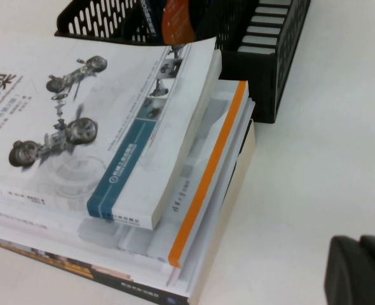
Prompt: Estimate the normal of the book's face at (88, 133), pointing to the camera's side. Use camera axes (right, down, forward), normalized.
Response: x=-0.14, y=-0.62, z=-0.77

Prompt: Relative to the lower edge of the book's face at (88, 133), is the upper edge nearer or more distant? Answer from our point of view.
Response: more distant

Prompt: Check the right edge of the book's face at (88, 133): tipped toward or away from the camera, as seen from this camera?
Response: toward

